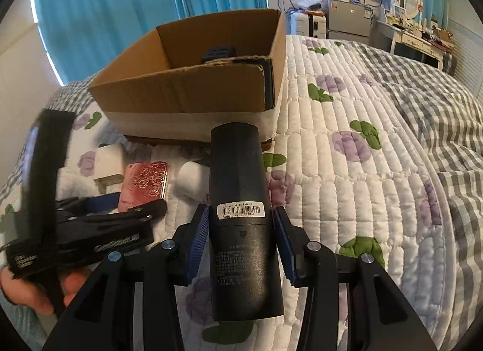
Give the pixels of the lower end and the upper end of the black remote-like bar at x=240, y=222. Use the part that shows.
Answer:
x=246, y=320 and x=235, y=122
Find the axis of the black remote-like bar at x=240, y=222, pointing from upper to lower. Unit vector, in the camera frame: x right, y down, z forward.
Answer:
[0.06, 0.84, -0.54]
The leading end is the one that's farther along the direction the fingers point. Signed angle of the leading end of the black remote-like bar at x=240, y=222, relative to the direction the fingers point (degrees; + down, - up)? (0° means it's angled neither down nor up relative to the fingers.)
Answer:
-38
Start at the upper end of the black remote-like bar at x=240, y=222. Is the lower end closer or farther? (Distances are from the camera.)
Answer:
Closer.
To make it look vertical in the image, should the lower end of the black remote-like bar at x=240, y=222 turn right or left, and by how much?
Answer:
Turn it left by 3°.
